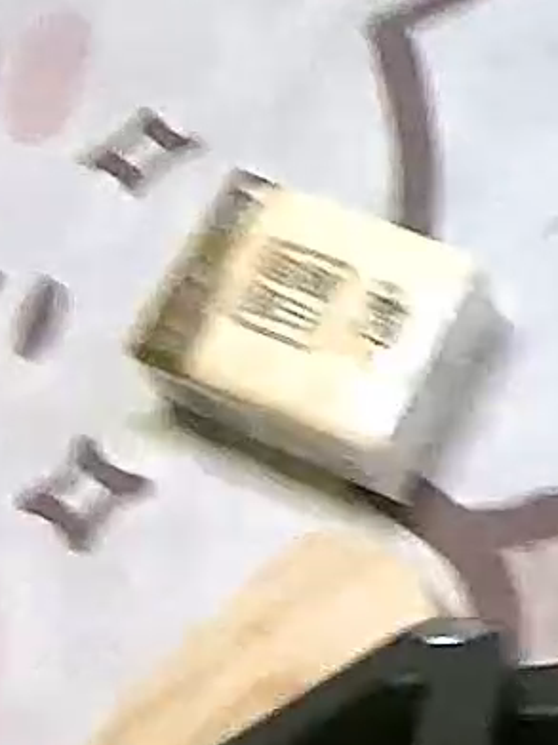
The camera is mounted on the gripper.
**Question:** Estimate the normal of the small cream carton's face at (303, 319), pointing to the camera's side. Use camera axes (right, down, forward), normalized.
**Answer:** x=-0.36, y=-0.48, z=-0.80

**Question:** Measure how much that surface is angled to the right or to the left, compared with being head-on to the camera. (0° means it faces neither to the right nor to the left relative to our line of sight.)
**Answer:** 23 deg to the left

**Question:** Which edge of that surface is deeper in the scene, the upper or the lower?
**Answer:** the upper edge

